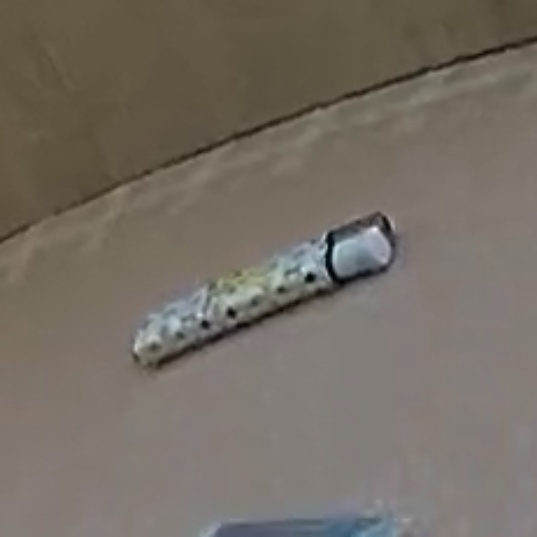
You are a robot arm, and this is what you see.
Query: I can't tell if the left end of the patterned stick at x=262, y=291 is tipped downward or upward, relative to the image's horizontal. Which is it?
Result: downward
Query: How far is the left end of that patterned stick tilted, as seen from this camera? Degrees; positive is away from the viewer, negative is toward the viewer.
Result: 25
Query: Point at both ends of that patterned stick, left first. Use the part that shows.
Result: x=131, y=353 and x=396, y=234
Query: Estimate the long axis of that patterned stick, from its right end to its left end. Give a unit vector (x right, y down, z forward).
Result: [-0.83, 0.37, 0.41]
